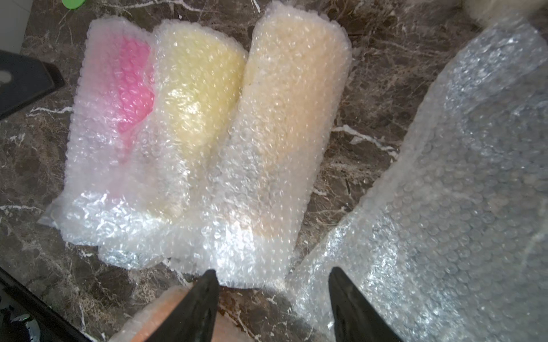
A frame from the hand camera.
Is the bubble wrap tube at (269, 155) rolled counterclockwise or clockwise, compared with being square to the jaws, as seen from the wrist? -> clockwise
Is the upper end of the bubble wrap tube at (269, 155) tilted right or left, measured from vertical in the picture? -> right
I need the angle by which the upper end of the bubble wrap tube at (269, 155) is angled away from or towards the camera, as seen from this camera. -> 1 deg towards
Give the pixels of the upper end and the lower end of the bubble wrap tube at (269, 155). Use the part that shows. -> (312, 11) and (230, 286)
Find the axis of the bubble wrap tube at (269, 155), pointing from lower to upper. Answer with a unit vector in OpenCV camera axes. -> [0.31, -0.95, -0.07]
